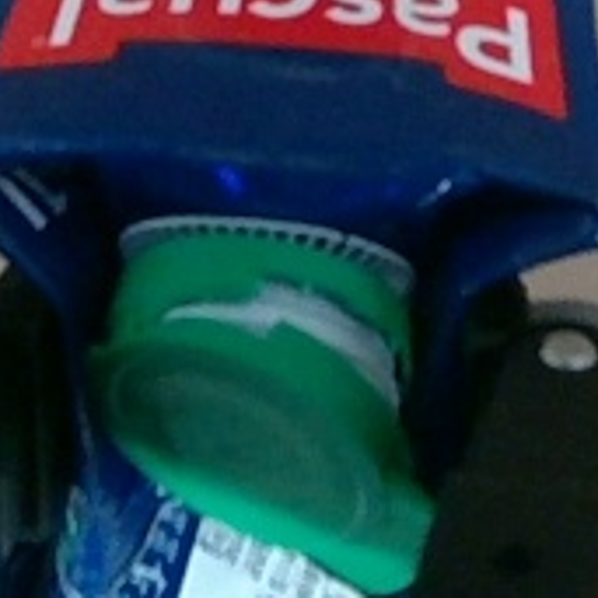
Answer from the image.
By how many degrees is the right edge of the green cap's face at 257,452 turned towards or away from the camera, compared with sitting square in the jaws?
15 degrees towards
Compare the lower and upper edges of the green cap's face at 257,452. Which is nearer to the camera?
upper
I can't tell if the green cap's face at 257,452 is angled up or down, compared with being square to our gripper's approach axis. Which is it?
down
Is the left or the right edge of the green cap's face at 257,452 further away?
left
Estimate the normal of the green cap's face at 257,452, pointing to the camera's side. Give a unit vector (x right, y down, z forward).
[-0.28, 0.71, -0.65]
